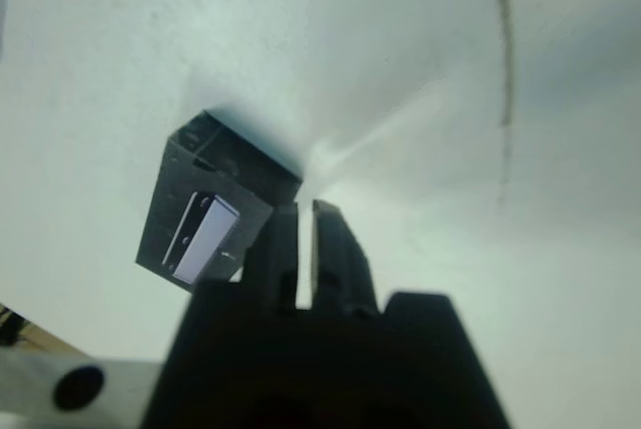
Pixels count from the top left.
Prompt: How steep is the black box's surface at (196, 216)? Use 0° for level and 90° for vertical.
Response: 2°

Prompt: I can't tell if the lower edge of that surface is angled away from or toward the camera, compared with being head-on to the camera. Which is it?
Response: away

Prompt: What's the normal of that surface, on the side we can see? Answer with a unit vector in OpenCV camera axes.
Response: (-0.21, 0.65, -0.73)

